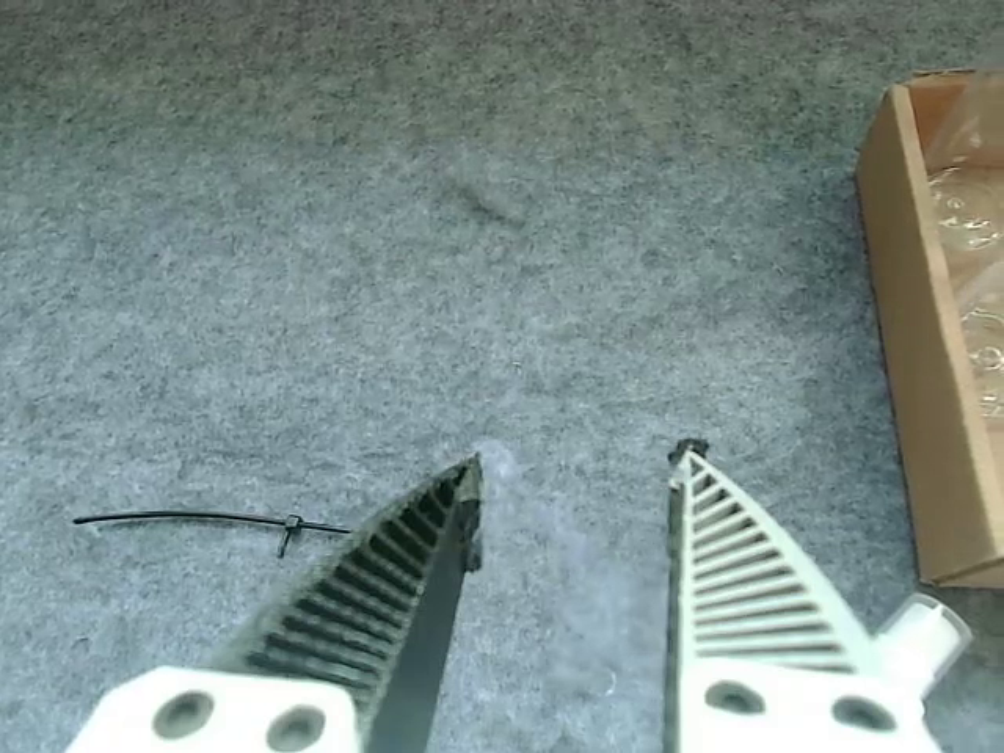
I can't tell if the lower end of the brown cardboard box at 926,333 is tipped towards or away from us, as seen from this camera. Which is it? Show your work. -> Ends: lower 972,585; upper 879,88
Axis, upper to lower (right, down, forward): x=-0.08, y=0.91, z=-0.41
Result: towards us
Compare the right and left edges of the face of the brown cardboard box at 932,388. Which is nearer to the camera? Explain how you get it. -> Normal (right, down, forward): x=-0.99, y=-0.03, z=0.12
Result: the right edge
